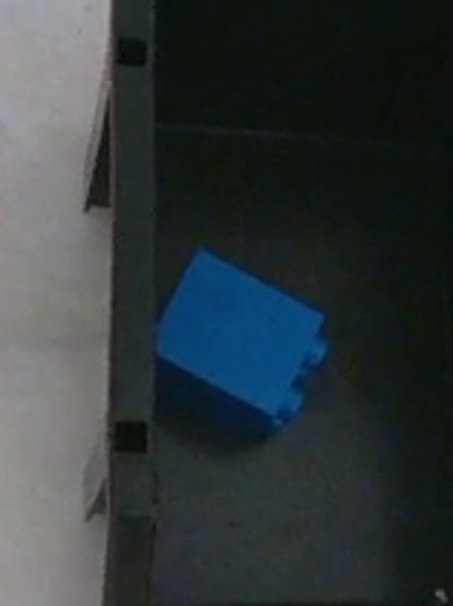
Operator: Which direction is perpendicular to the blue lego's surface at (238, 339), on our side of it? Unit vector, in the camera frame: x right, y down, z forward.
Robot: (0.21, -0.31, -0.93)
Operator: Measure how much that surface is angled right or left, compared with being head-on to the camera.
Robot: 13° right
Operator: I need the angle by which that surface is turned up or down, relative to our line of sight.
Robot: 16° up
